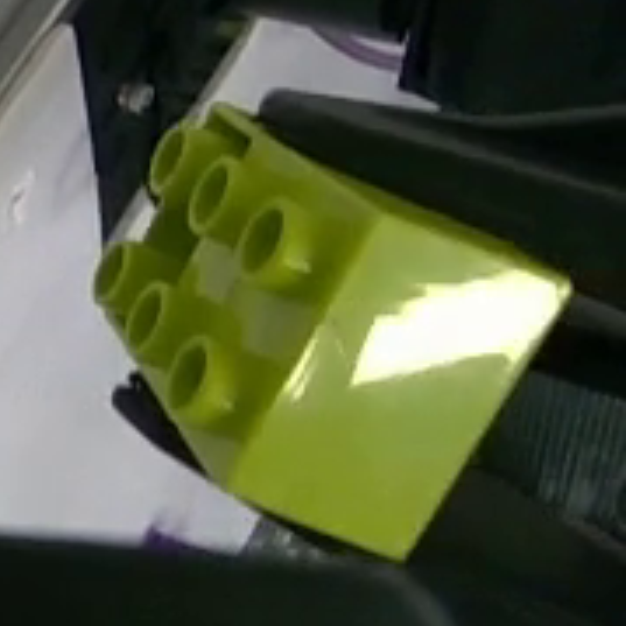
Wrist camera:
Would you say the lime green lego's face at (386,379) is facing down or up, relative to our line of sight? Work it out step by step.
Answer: Normal (right, down, forward): x=0.31, y=0.40, z=-0.86
Result: down
